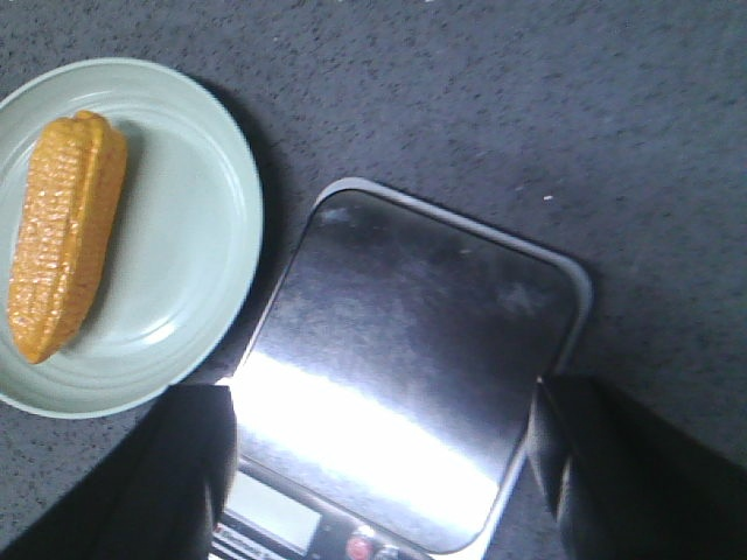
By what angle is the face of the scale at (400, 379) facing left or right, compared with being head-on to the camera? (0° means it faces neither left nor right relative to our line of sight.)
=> 5° left
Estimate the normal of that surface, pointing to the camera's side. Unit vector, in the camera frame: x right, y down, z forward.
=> x=-0.14, y=-0.09, z=-0.99
